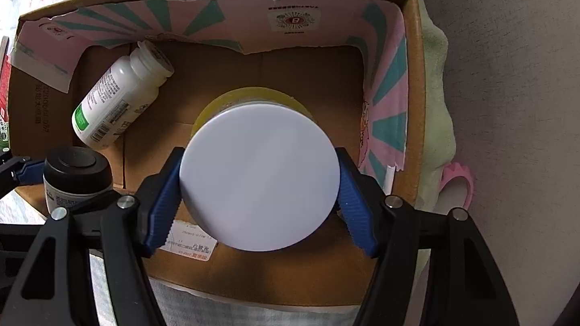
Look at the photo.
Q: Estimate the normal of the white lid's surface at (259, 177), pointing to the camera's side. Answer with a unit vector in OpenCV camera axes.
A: x=0.14, y=0.29, z=-0.95
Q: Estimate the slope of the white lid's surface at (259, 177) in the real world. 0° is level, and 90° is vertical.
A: 10°
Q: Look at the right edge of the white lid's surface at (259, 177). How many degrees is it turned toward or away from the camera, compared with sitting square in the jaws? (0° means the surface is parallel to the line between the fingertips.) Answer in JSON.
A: {"direction": "none", "degrees": 0}
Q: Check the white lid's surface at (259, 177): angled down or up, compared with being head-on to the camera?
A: down
